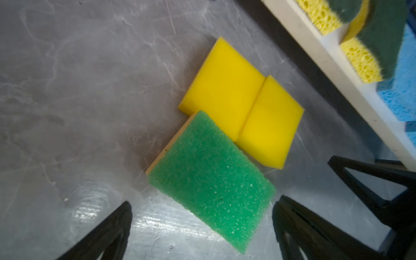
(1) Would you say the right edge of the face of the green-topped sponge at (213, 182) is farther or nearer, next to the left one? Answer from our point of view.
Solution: farther
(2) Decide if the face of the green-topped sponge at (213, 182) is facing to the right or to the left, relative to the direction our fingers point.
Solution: to the right
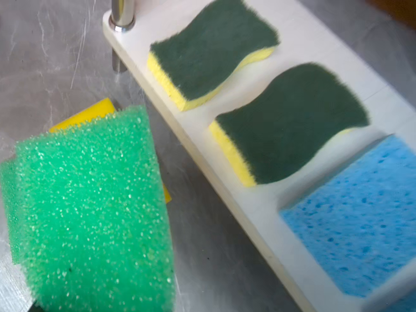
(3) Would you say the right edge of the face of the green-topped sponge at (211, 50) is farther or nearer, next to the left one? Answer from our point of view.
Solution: farther
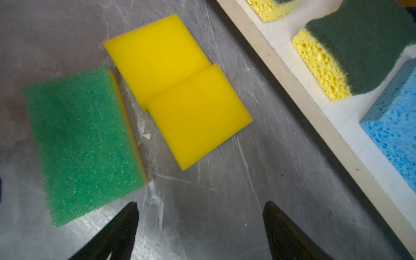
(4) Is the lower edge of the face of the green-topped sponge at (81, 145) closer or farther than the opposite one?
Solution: closer
